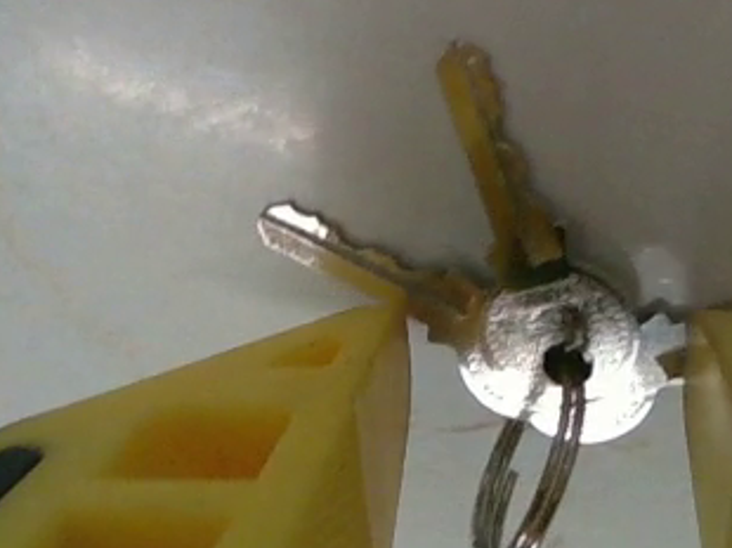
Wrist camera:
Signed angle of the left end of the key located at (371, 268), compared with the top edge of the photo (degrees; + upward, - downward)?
25
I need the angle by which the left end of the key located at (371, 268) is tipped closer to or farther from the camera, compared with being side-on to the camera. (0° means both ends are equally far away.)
farther from the camera by 4 degrees
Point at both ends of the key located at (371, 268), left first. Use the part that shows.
(260, 216) and (481, 320)
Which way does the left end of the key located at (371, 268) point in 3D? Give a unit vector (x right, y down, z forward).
(-0.90, -0.43, 0.07)
